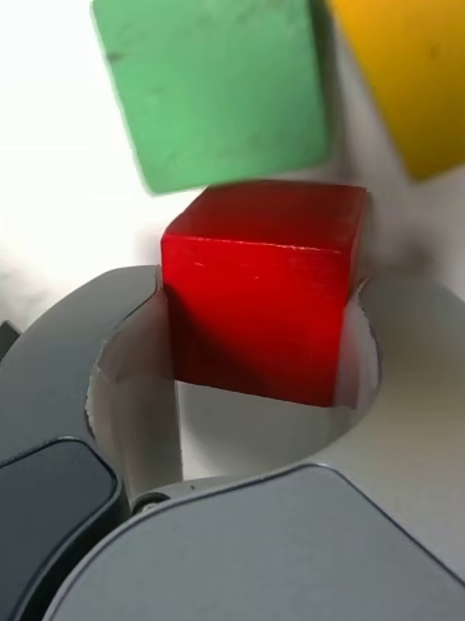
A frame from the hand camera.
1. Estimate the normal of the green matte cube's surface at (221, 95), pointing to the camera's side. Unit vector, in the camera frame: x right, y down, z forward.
[-0.23, 0.50, -0.84]
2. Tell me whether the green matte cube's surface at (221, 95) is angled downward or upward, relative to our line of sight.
down
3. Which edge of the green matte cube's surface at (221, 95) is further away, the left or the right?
left
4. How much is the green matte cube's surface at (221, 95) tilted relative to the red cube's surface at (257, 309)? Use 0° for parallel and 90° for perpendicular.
4 degrees
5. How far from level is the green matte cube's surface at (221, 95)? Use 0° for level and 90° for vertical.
1 degree
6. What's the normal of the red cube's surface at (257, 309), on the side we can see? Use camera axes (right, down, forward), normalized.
[-0.26, 0.45, -0.85]
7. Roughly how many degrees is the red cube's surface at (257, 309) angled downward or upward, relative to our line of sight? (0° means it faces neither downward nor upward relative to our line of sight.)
27 degrees down
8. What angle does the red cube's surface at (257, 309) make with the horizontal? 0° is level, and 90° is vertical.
3 degrees
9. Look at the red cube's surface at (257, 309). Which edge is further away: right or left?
left
